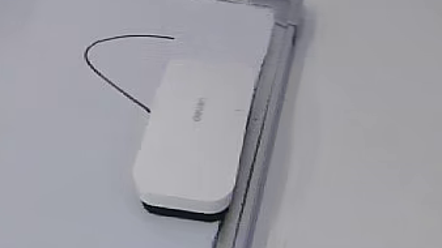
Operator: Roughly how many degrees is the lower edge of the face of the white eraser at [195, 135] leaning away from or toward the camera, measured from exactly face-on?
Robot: 49 degrees toward the camera
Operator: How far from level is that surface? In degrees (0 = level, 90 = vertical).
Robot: 4 degrees
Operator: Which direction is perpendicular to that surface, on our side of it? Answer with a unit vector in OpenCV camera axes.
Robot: x=0.01, y=-0.76, z=-0.65
